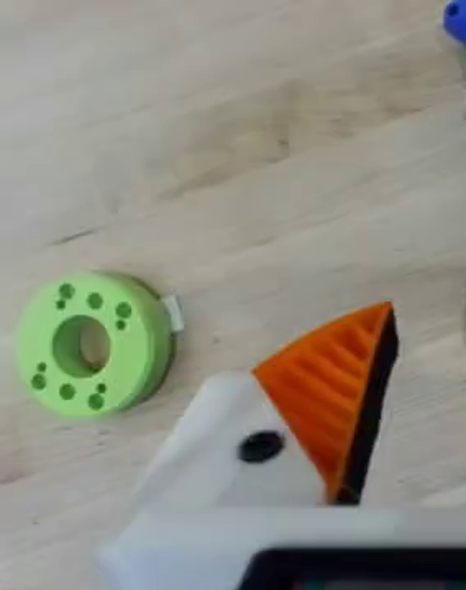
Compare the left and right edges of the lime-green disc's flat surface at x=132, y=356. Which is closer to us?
right
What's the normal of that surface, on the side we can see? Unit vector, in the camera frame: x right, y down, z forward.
(-0.51, 0.00, -0.86)
